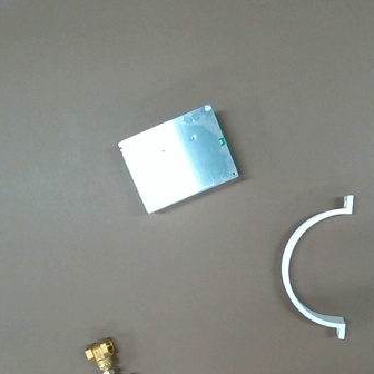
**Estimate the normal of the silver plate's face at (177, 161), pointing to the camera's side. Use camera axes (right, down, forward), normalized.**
x=-0.13, y=-0.01, z=-0.99

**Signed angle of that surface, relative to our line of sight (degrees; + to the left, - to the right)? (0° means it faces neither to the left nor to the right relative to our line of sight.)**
8

